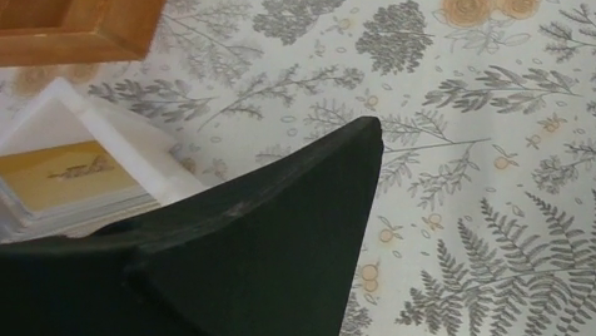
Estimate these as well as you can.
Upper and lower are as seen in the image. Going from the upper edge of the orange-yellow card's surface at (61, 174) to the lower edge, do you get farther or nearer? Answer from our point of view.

nearer

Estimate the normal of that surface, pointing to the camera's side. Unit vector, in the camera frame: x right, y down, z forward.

x=0.23, y=-0.75, z=-0.62

